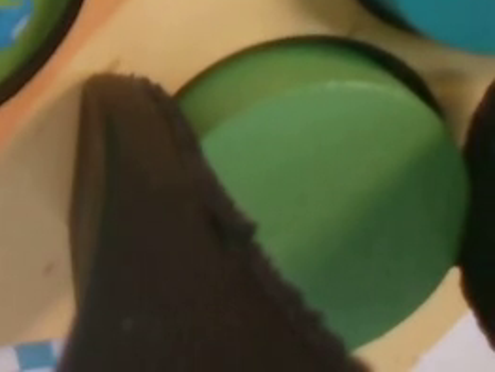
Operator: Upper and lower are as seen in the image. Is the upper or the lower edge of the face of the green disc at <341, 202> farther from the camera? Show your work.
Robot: Normal (right, down, forward): [0.29, 0.55, -0.78]
Result: lower
